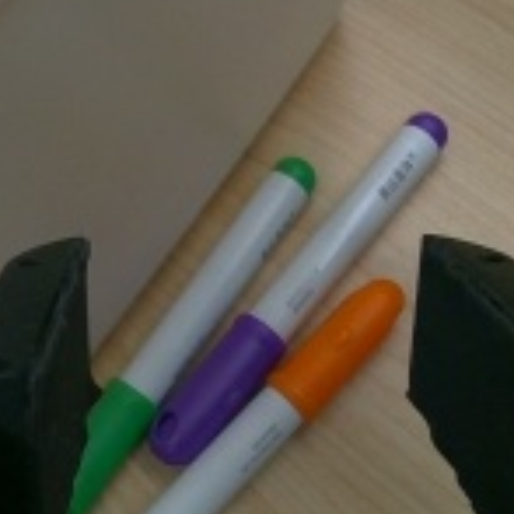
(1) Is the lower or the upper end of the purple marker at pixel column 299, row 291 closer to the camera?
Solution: the lower end
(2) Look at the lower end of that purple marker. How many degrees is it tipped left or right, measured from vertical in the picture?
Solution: left by 39 degrees
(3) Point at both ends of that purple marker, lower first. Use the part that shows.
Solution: column 161, row 459 and column 438, row 119
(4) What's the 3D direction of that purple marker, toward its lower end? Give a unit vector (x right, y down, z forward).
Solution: x=-0.62, y=0.74, z=-0.28
